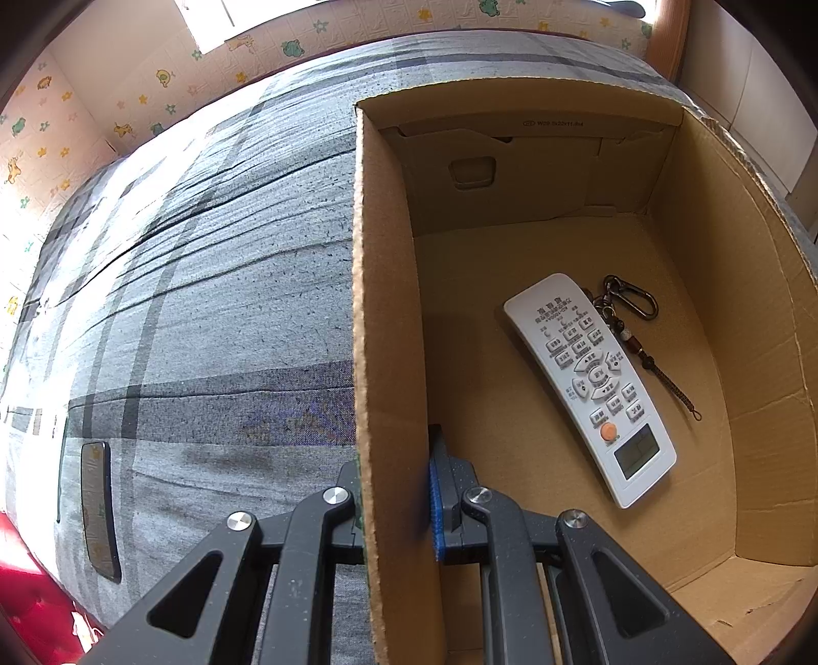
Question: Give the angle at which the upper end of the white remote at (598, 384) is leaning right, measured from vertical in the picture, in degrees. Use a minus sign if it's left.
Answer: -29

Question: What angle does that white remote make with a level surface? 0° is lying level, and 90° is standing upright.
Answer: 7°

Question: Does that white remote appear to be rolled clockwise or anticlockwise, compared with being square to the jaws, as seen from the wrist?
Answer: anticlockwise

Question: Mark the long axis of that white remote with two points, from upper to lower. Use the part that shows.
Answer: (531, 282) and (650, 493)

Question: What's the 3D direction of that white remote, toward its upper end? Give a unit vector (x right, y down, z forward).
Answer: (-0.47, -0.81, 0.35)

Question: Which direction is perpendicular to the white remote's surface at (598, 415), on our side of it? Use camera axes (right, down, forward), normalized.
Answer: (-0.14, -0.32, -0.94)

